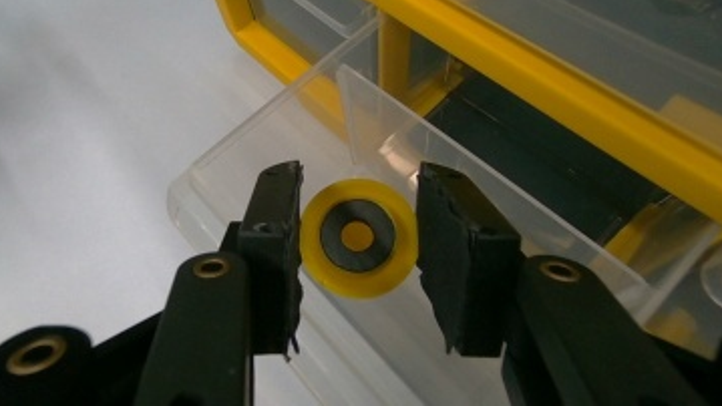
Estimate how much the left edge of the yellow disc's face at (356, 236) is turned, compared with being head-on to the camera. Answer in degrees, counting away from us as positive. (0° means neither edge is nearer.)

-3

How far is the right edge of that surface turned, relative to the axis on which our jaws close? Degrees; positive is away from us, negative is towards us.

-3

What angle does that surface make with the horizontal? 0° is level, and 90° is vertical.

14 degrees

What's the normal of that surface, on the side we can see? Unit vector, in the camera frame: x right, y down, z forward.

(0.06, -0.21, -0.98)

